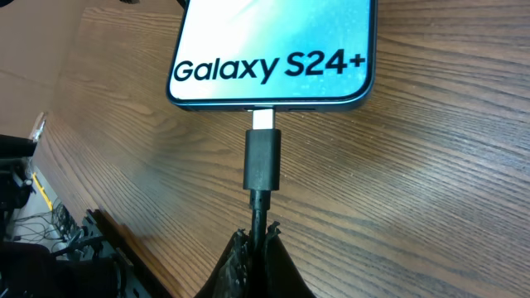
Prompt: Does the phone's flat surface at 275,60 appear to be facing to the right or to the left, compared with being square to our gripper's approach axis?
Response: Left.

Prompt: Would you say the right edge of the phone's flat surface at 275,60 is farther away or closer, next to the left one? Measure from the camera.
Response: Closer.

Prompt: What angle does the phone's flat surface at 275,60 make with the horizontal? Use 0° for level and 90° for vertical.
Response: 17°.

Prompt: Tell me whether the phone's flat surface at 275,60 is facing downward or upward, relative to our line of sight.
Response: Up.

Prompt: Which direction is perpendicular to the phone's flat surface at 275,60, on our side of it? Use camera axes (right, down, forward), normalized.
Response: [-0.29, -0.27, -0.92]

